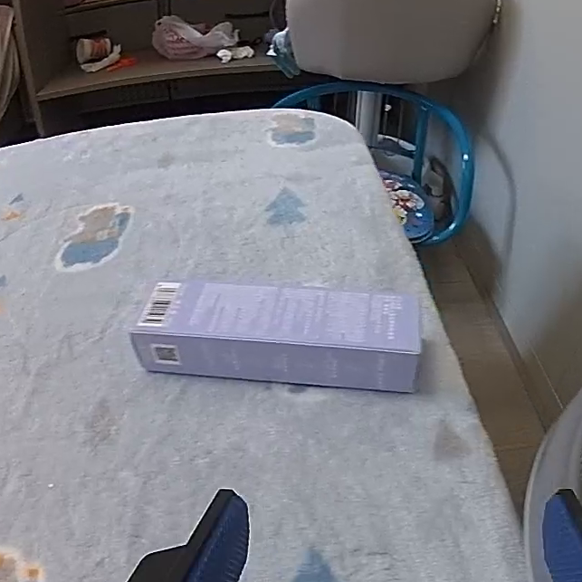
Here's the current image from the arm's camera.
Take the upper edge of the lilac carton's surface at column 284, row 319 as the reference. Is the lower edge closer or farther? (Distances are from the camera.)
closer
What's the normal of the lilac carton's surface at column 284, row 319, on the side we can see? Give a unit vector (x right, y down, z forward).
(-0.05, -0.75, -0.66)
